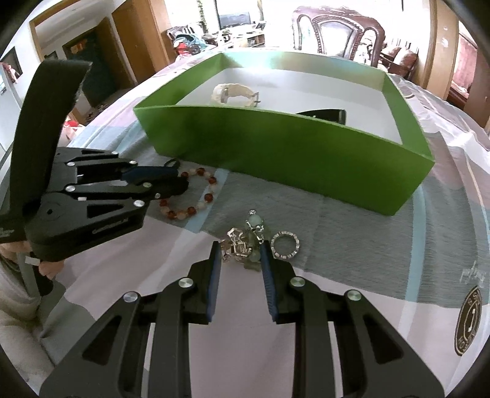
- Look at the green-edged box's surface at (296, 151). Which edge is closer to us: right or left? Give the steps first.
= Normal (right, down, forward): (-0.39, 0.79, -0.47)
Result: Right
